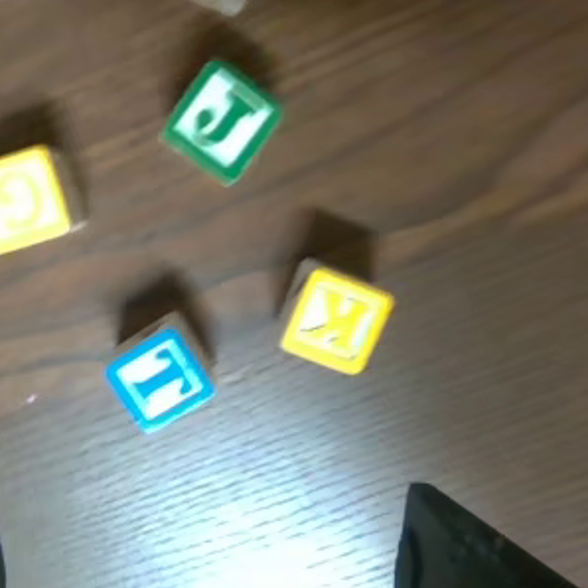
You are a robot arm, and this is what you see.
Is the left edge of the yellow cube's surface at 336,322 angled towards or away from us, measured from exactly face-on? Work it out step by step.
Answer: Normal (right, down, forward): [0.10, 0.18, -0.98]
Result: Towards
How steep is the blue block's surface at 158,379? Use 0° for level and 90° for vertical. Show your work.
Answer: Normal (right, down, forward): [0.12, 0.15, -0.98]
Up: [0.12, 0.16, -0.98]
Result: 1°
